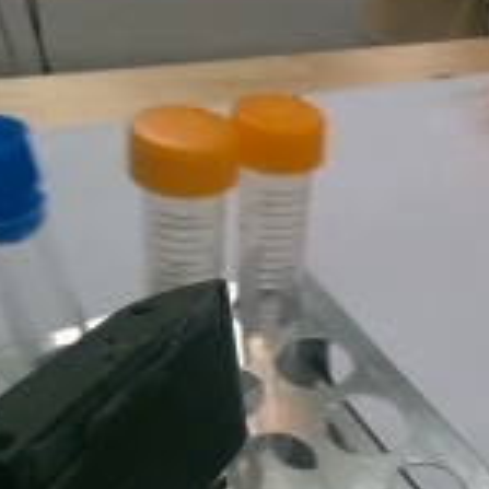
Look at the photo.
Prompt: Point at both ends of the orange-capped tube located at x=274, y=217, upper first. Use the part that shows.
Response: x=280, y=95 and x=268, y=336

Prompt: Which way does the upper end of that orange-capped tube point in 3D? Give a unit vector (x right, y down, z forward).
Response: x=0.03, y=-0.82, z=-0.57

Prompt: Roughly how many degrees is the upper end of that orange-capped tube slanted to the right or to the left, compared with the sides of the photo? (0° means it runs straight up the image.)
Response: 3 degrees to the right.

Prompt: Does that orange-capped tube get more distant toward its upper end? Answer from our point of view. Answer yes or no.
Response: No.

